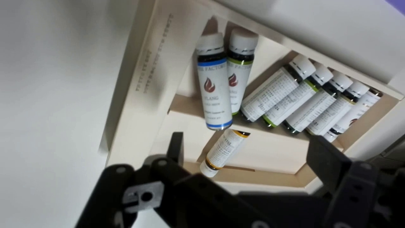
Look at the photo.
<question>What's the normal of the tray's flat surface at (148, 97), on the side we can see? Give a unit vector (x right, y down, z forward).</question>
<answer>[0.19, 0.64, -0.74]</answer>
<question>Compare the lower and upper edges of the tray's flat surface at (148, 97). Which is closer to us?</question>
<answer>upper</answer>
